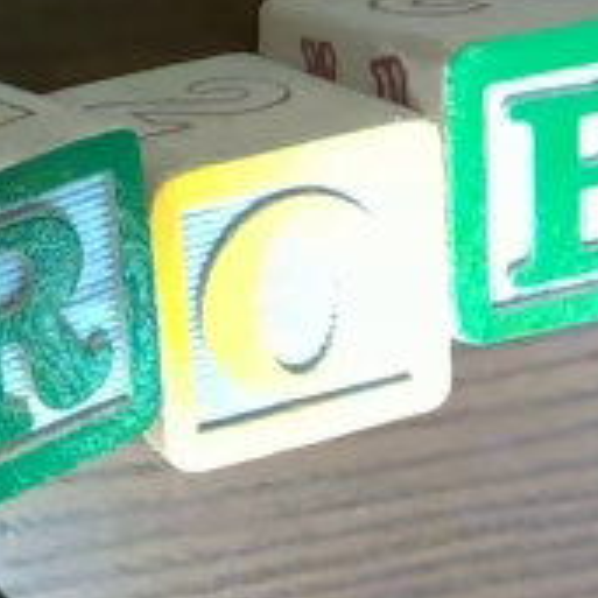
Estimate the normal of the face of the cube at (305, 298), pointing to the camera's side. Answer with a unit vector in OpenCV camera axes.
x=0.57, y=0.33, z=-0.76
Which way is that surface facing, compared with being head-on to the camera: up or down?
Down
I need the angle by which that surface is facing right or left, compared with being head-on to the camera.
37° right
